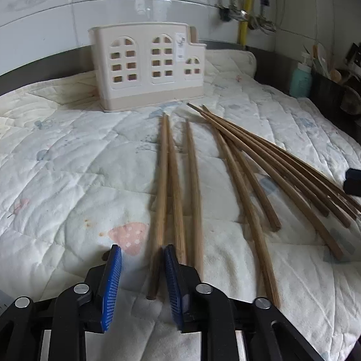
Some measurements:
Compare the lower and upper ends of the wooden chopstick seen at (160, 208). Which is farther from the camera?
The upper end

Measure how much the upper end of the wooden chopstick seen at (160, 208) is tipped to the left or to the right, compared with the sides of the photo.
To the right by 4°

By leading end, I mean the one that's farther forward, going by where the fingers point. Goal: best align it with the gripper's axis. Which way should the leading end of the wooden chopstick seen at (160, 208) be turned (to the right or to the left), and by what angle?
Turn it to the left by 8°

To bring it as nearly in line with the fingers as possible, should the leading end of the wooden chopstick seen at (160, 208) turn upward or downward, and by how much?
Turn it downward by 35°

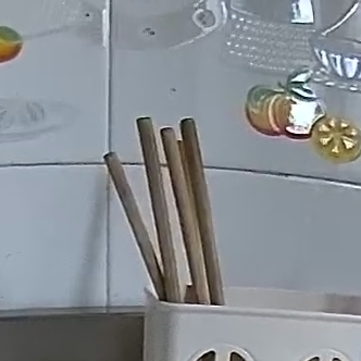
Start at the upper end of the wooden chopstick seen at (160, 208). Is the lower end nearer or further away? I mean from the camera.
Further away

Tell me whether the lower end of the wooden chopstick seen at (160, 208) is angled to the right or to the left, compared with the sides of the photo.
To the right

